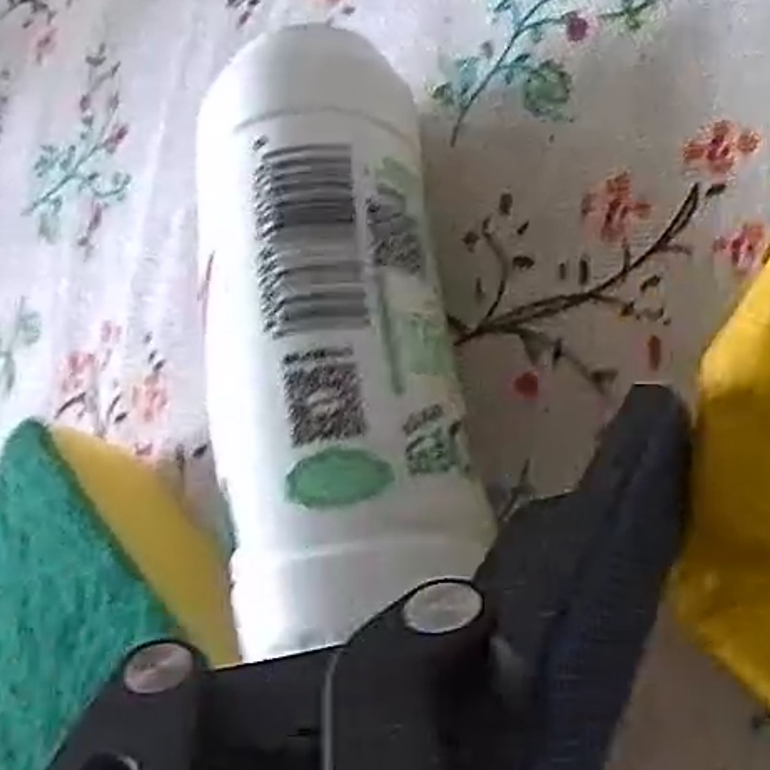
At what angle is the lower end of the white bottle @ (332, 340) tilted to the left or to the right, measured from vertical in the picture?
6° to the right
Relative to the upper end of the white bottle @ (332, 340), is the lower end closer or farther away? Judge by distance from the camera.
closer
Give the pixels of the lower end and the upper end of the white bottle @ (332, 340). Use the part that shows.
(383, 651) and (319, 24)
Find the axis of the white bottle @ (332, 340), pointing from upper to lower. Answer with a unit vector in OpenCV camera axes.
(0.11, 0.92, -0.38)
